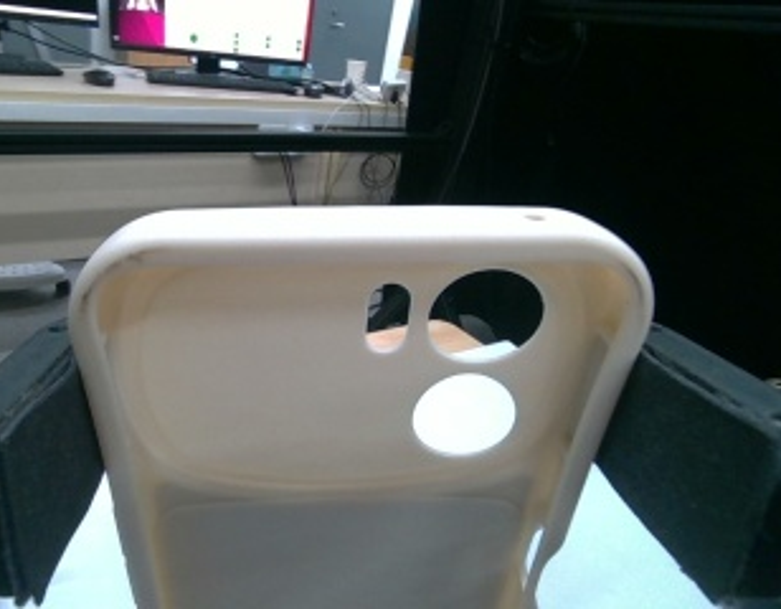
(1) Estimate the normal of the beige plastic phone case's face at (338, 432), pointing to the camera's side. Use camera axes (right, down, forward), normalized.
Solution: (0.22, 0.39, -0.90)
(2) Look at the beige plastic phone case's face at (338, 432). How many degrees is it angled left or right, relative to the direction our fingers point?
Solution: Right by 3 degrees
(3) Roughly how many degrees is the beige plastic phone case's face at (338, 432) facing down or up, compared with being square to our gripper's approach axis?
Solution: Down by 4 degrees
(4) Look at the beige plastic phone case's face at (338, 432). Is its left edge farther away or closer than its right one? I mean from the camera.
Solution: Closer
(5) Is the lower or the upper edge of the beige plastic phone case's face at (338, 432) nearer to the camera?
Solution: The upper edge
